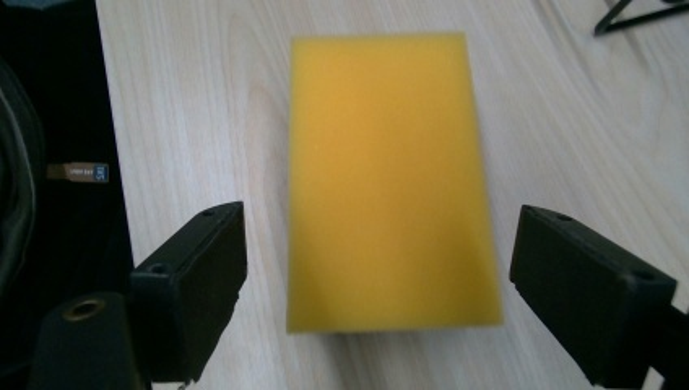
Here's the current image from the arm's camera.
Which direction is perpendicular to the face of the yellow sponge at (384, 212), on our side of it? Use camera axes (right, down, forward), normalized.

x=-0.01, y=-0.24, z=-0.97

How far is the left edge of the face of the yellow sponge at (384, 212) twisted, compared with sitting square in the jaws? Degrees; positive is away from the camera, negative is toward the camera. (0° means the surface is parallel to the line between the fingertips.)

1

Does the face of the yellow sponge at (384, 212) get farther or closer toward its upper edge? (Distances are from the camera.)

farther

